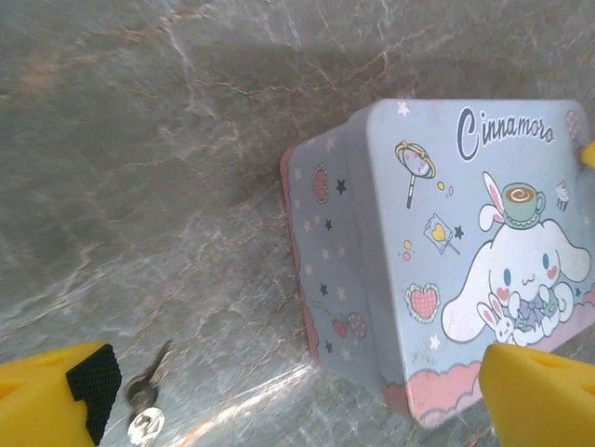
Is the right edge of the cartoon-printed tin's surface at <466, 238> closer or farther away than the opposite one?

farther away

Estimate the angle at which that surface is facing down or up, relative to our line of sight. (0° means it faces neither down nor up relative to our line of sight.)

1° up

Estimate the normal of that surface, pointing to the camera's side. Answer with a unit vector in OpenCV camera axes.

[0.49, -0.04, -0.87]

